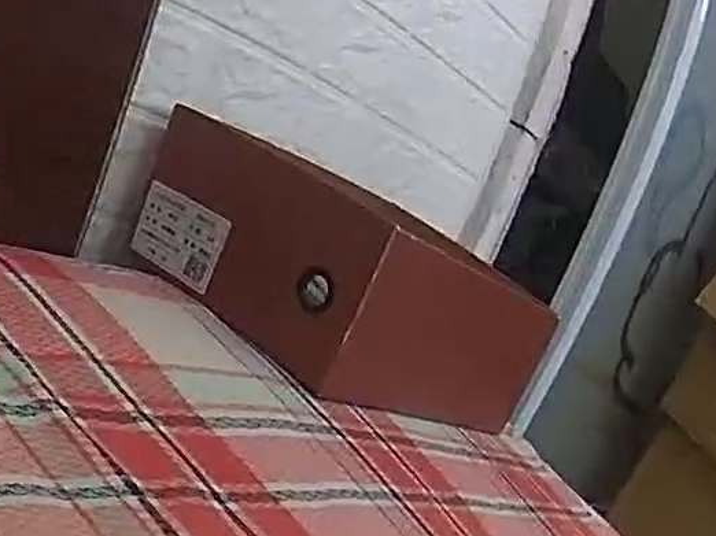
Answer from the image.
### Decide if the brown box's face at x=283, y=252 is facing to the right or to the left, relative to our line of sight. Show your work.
Normal (right, down, forward): [-0.50, -0.15, -0.85]
Result: left

